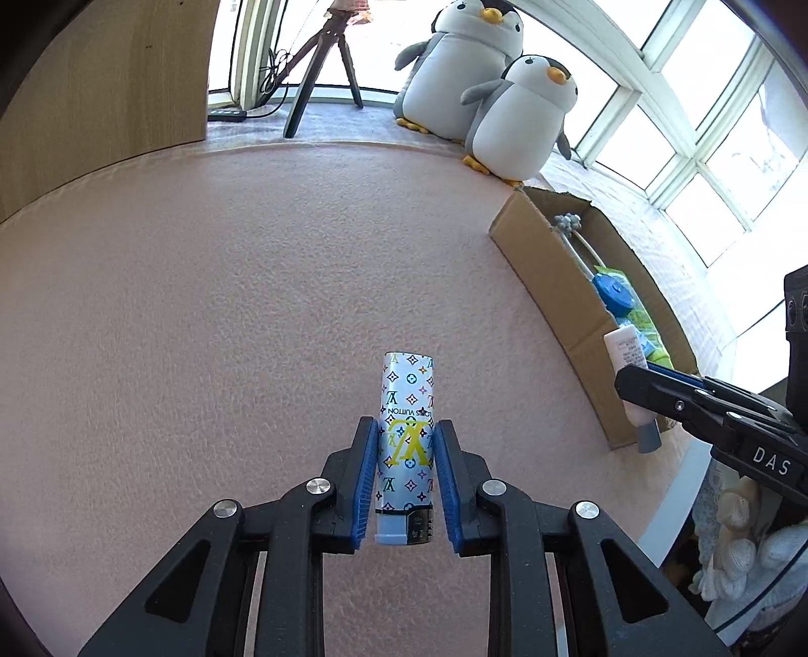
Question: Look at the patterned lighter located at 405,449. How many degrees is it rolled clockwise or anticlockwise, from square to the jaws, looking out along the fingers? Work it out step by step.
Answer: Ends: upper 409,352; lower 400,545
Axis, lower to upper (right, down, forward): [0.04, -0.86, 0.51]
Fingers: [-0.01, -0.21, 0.98]
Result: 3 degrees clockwise

